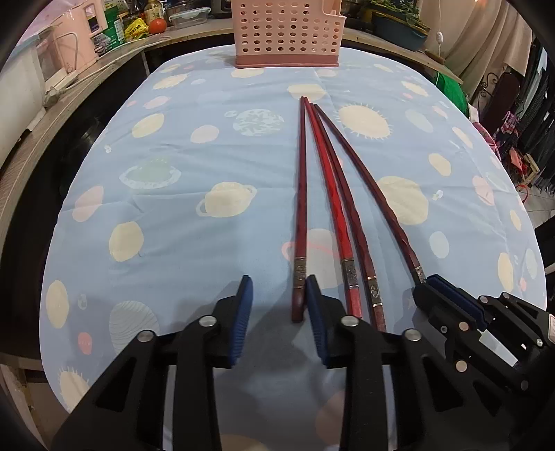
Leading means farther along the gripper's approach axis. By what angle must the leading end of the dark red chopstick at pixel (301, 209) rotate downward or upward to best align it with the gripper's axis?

Turn it 47 degrees down

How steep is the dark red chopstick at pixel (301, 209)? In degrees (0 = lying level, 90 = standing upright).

0 degrees

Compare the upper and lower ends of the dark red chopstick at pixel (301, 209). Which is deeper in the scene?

Upper

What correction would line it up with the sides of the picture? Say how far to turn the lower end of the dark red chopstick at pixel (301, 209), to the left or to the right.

Turn it 1 degree right

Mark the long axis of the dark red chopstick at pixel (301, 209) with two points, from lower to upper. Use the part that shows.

(297, 322) and (301, 96)

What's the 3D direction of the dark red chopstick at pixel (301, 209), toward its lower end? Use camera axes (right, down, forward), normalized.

[-0.07, 0.89, -0.46]

